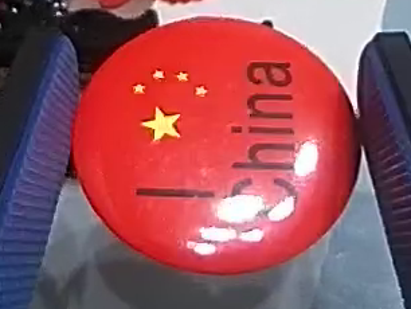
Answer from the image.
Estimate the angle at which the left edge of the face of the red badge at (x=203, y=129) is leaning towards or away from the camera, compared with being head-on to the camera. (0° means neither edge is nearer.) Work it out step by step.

Normal (right, down, forward): x=0.03, y=-0.50, z=-0.87
Result: towards by 2°

